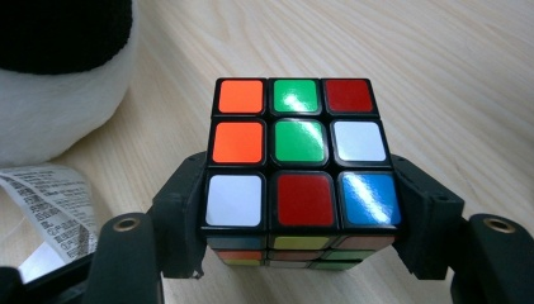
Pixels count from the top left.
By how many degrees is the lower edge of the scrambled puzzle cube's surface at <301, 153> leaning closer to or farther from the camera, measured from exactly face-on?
29° closer
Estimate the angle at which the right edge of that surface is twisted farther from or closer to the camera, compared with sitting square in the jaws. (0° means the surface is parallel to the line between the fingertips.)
0°
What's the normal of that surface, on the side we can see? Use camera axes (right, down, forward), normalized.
x=0.00, y=-0.49, z=-0.87
